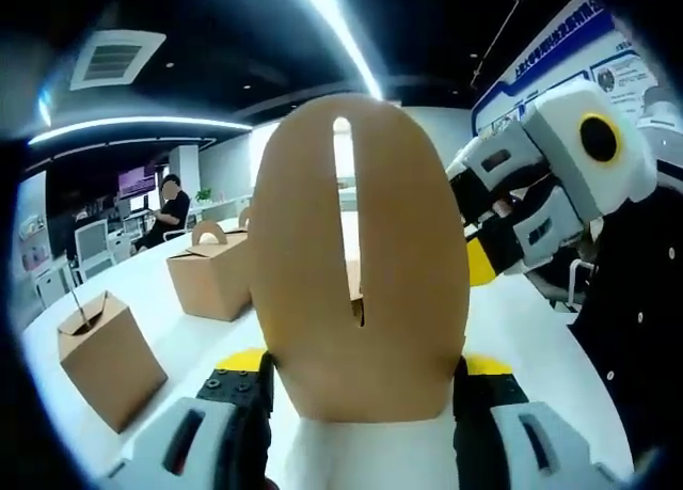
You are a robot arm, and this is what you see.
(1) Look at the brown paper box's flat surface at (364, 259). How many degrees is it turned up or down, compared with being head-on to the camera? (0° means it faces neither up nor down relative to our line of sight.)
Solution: Down by 18°.
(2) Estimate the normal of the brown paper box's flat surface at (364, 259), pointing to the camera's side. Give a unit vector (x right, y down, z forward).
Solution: (-0.14, 0.25, -0.96)
